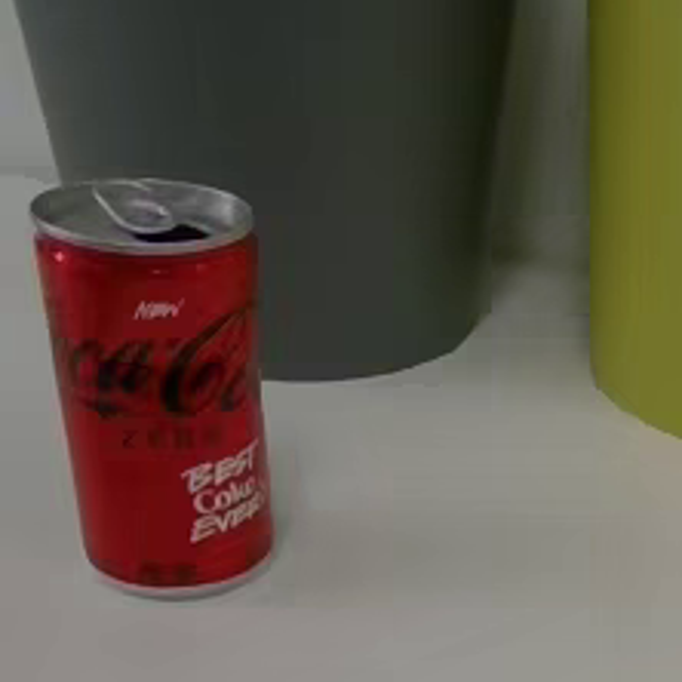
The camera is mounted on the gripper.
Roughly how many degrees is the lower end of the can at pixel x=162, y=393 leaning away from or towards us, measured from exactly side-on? away from us by 25°
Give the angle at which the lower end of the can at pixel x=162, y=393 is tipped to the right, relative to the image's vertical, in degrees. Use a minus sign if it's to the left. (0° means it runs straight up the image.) 5
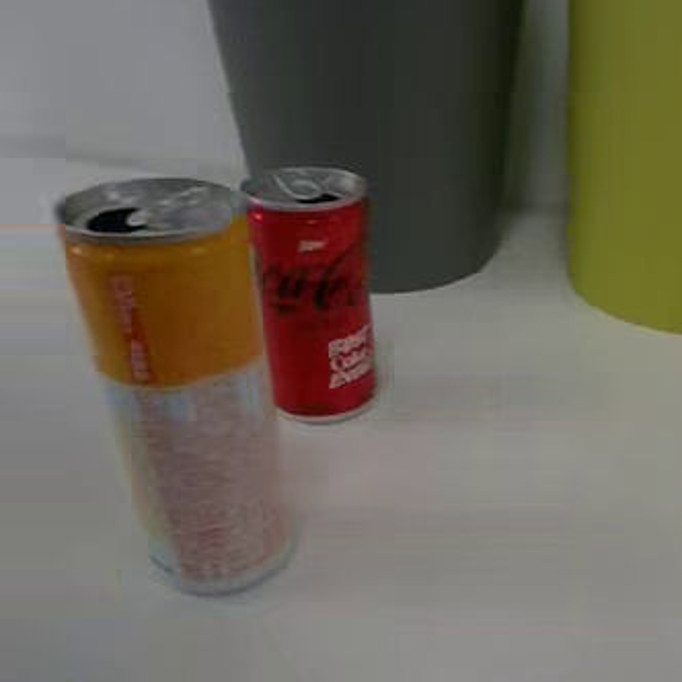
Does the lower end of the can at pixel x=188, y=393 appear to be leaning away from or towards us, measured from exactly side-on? away from us
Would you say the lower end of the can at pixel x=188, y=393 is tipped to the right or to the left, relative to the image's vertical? to the right
